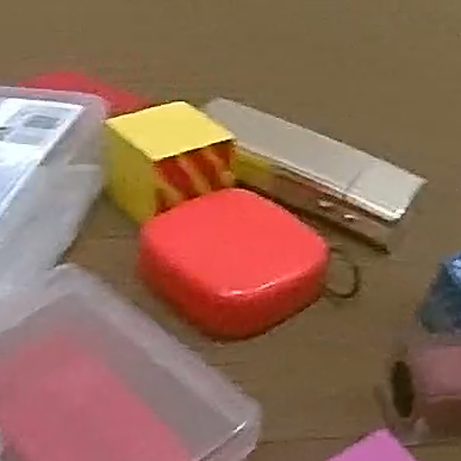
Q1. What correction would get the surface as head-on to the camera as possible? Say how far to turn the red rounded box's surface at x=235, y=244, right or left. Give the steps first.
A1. Normal (right, down, forward): (0.08, -0.79, -0.61)
Result: turn it left by 8°

